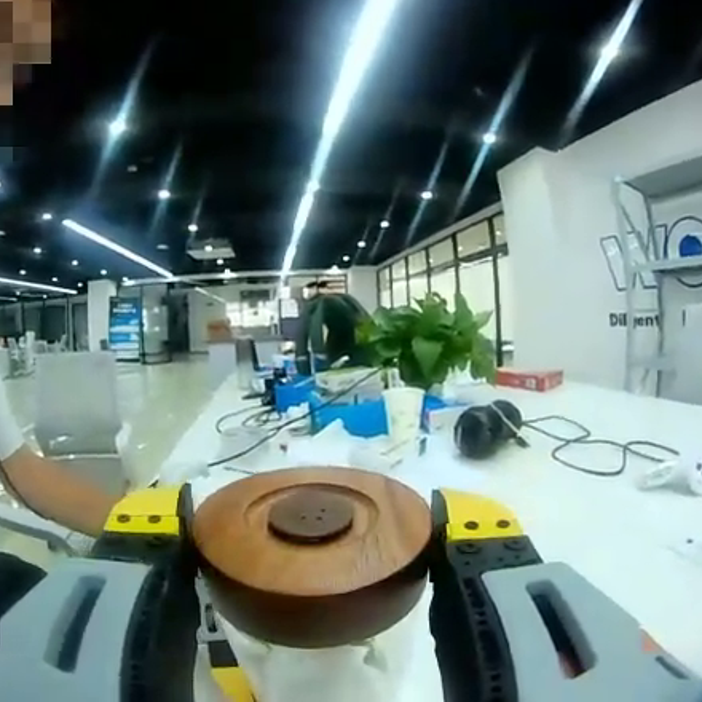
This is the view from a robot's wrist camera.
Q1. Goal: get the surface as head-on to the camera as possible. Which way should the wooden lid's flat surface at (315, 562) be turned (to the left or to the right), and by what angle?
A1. turn it 2° right

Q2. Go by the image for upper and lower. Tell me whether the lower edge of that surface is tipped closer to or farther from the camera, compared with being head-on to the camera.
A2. closer

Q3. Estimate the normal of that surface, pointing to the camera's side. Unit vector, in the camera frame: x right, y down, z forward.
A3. [0.00, -0.97, -0.22]

